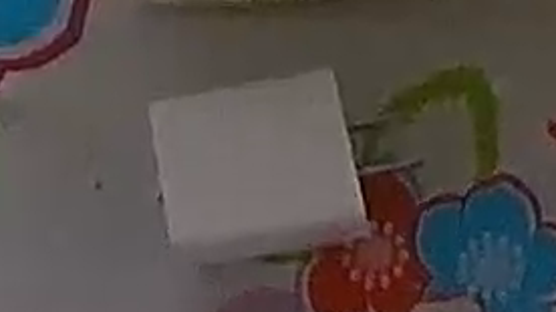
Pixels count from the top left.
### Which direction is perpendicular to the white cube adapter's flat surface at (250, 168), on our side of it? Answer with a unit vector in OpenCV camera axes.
[-0.12, -0.29, -0.95]

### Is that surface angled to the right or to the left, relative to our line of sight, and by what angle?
8 degrees to the left.

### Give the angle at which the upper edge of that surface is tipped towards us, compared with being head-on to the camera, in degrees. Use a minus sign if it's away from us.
-16

